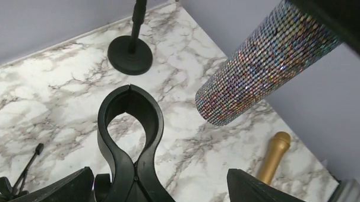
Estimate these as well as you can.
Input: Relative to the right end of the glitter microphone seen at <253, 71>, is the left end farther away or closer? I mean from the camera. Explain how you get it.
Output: Ends: left <202, 116>; right <318, 14>
Axis, right to left (right, down, forward): x=-0.48, y=0.54, z=0.69
Result: Farther away
